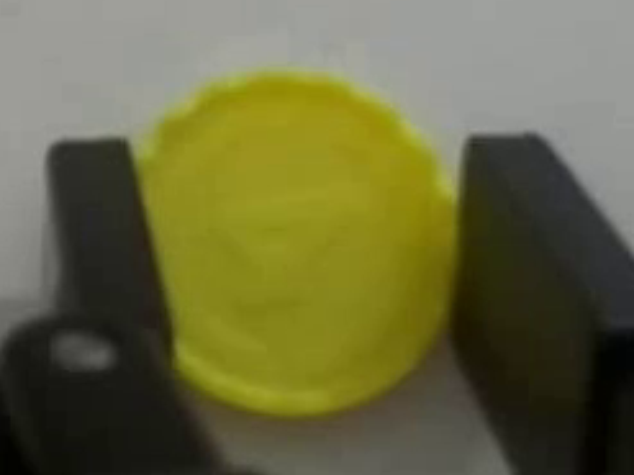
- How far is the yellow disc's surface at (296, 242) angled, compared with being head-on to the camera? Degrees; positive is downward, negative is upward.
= -8
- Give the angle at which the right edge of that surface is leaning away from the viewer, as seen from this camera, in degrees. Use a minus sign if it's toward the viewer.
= 5
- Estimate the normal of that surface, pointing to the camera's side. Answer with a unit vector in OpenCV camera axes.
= [0.10, -0.13, -0.99]
